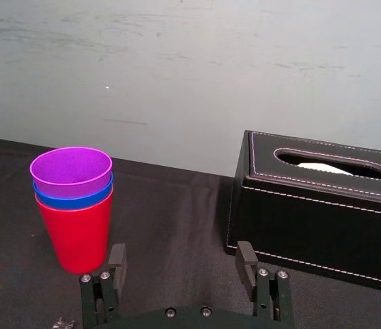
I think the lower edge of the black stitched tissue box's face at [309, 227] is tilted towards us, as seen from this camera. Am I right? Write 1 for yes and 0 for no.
0

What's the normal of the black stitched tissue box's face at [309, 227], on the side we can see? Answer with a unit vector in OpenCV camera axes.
x=-0.17, y=0.46, z=-0.87

